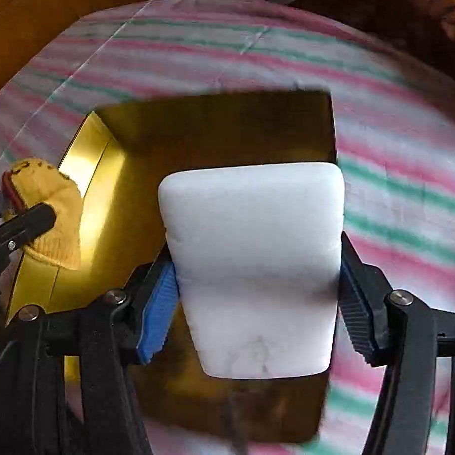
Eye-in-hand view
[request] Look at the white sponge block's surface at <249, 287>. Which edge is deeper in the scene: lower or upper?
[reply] the lower edge
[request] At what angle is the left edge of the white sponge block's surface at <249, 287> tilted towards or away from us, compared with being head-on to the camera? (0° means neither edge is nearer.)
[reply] away from us by 1 degree
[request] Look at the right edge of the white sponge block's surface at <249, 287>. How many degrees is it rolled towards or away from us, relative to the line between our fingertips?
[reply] 0 degrees
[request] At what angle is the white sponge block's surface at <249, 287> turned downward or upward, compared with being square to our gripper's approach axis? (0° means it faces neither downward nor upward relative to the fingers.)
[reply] downward by 1 degree
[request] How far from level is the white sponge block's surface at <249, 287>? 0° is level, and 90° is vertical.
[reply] 52 degrees
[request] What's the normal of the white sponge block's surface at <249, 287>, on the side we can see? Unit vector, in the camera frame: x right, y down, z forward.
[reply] x=-0.09, y=0.48, z=-0.87
